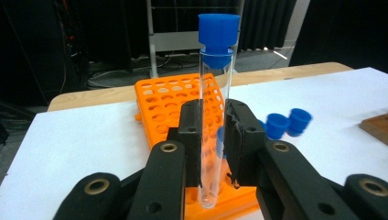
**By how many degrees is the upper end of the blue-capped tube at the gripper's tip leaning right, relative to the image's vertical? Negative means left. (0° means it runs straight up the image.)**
3

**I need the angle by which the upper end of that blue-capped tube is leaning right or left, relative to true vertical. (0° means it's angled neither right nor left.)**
Left by 4°.

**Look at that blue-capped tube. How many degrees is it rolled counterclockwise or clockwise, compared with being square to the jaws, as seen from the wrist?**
0°.

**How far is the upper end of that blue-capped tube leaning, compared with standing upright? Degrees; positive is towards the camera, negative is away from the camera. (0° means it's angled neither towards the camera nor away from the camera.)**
-7

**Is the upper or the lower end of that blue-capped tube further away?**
The lower end.

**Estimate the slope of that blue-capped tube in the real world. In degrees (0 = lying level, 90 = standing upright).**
82°.

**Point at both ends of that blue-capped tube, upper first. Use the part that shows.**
(218, 14) and (208, 208)

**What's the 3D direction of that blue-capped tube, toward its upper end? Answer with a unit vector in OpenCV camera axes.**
x=0.00, y=-0.88, z=-0.47

